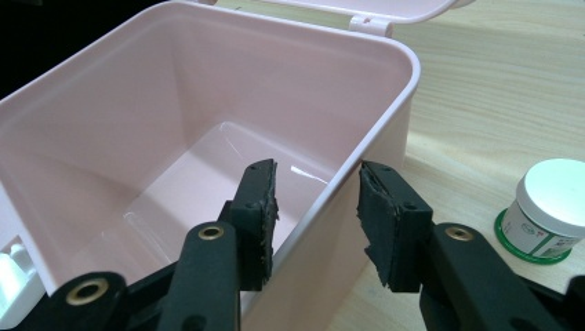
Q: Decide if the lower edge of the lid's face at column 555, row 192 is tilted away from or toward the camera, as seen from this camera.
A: Toward the camera.
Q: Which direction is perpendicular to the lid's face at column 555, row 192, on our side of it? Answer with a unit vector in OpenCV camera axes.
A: x=-0.22, y=-0.57, z=-0.79
